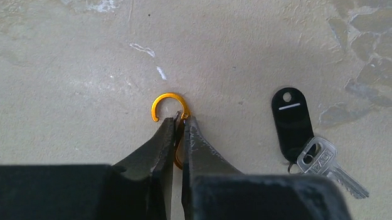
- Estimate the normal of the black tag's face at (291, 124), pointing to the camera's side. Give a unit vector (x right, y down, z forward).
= [0.02, 0.08, -1.00]
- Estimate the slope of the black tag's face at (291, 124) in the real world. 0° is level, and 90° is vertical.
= 1°
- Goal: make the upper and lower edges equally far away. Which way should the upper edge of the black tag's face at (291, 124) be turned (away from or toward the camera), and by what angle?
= Turn it 8° away from the camera
